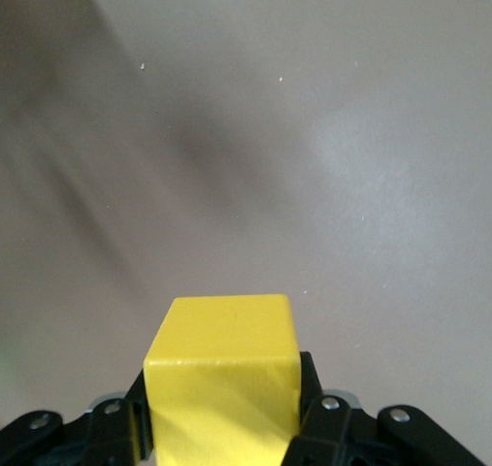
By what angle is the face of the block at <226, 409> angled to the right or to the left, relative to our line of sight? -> 6° to the left
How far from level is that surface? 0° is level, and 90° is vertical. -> 7°
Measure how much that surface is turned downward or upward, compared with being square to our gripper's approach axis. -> 7° downward
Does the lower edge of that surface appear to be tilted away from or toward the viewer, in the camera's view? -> away from the viewer
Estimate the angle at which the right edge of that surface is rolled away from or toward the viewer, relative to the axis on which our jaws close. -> 1° toward the viewer
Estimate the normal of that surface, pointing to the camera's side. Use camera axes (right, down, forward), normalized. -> [-0.04, 0.23, -0.97]
